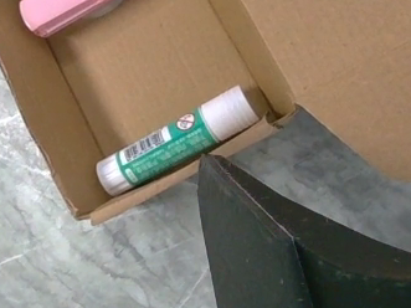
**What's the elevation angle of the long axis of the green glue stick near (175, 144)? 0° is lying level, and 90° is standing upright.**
1 deg

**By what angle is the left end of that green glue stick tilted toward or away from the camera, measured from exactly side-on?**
away by 12 deg

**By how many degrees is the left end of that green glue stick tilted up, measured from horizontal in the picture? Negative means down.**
-28

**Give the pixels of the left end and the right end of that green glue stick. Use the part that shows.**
(102, 183) and (250, 103)

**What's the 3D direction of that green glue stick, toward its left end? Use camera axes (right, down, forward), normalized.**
(-0.87, 0.47, 0.16)

